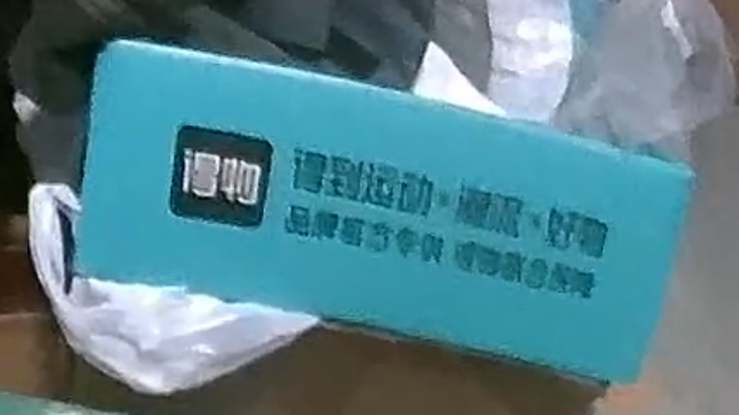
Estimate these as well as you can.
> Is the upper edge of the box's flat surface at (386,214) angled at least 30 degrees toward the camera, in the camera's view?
no
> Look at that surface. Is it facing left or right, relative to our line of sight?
right
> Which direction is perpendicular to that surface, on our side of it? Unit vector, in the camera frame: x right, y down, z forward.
x=0.13, y=0.31, z=-0.94
